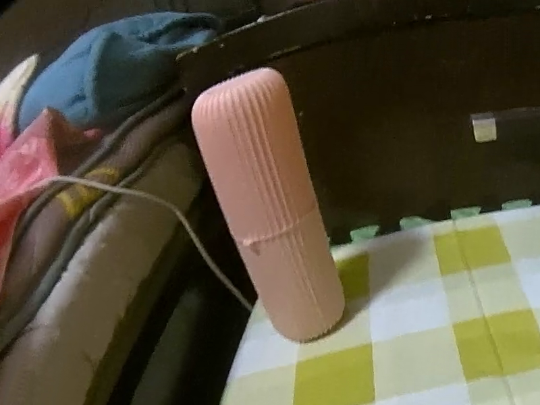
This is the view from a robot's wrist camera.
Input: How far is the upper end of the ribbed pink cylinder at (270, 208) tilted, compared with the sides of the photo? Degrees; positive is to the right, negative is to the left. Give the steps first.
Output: Ends: upper (234, 77); lower (316, 339)
Result: -17
